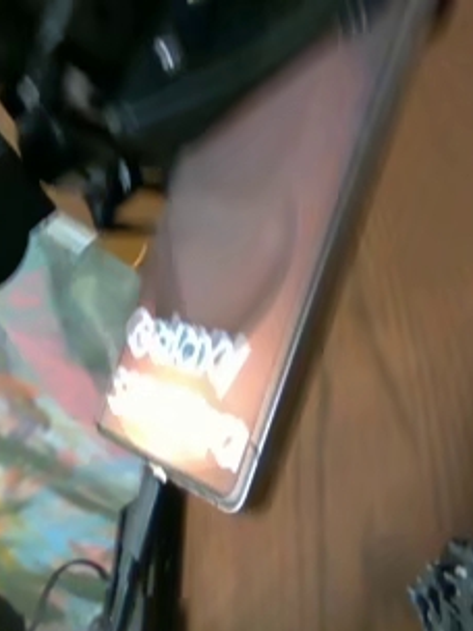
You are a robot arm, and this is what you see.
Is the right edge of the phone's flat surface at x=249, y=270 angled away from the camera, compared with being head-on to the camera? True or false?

false

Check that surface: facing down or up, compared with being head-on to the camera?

up

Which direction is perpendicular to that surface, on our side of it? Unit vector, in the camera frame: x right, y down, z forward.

x=-0.76, y=-0.25, z=-0.60

